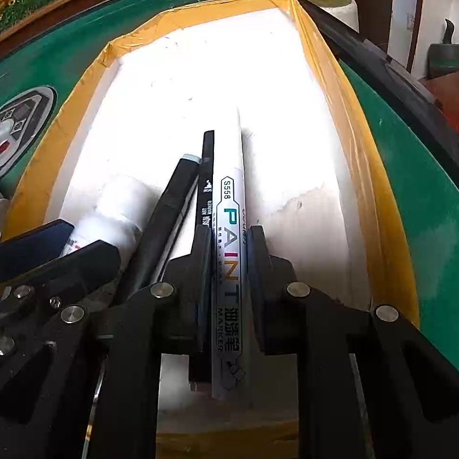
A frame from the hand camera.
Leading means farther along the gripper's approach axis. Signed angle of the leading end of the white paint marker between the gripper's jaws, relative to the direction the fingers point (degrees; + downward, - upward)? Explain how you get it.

Ends: upper (227,106); lower (229,400)
Axis, lower to upper (right, down, forward): x=-0.01, y=-0.92, z=0.40
Fingers: x=-0.01, y=-0.46, z=0.89
Result: -39

